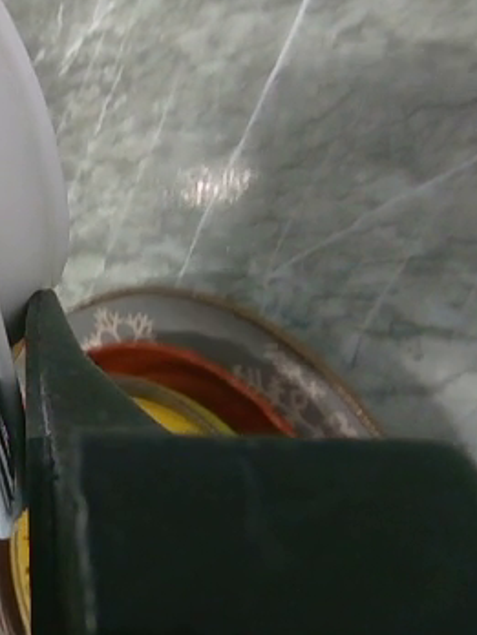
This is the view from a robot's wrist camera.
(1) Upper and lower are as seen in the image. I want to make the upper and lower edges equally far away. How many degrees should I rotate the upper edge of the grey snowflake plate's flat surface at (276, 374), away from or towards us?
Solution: turn it towards us by 3°
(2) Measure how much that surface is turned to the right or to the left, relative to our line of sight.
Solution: to the left by 28°
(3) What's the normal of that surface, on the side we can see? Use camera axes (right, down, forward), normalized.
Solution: (-0.51, -0.11, -0.86)
